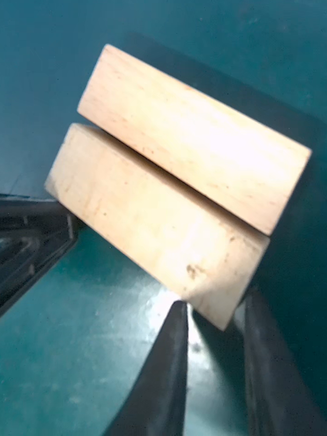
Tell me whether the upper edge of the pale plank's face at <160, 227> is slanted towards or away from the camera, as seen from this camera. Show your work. Normal (right, down, forward): x=-0.44, y=0.12, z=-0.89
Result: Towards the camera.
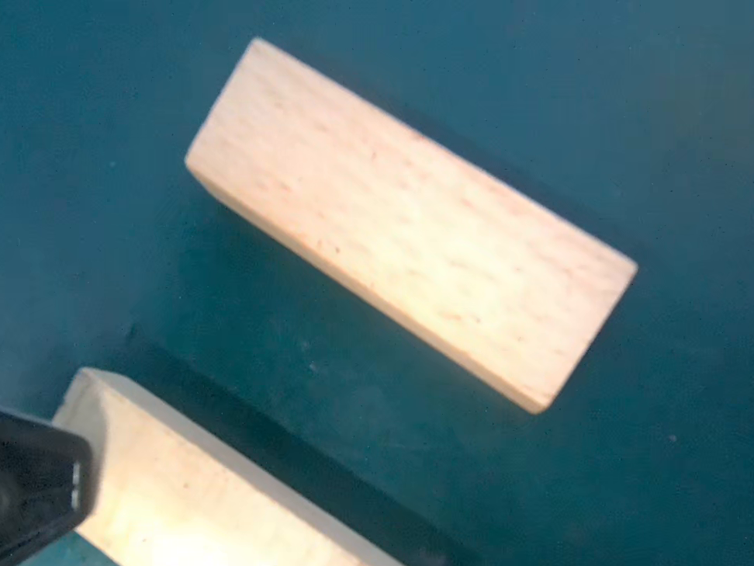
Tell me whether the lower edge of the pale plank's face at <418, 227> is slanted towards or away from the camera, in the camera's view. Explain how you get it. Normal (right, down, forward): x=-0.13, y=-0.30, z=-0.94
Result: Towards the camera.
